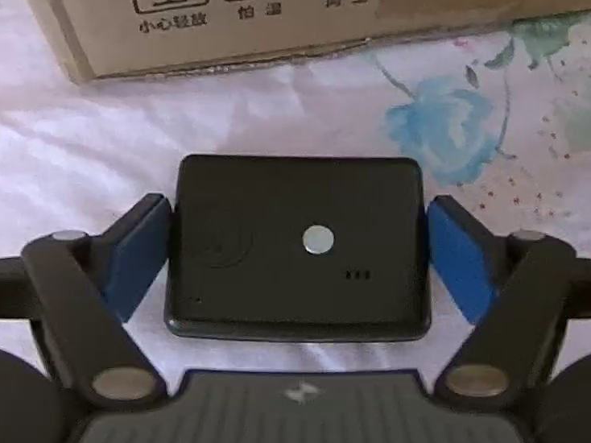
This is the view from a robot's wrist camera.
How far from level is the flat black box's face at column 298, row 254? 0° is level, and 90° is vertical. 4 degrees
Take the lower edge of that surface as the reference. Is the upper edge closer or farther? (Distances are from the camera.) Farther
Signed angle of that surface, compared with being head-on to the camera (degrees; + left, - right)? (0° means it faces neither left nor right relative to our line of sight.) 0
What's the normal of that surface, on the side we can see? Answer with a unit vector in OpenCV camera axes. (0.00, -0.28, -0.96)
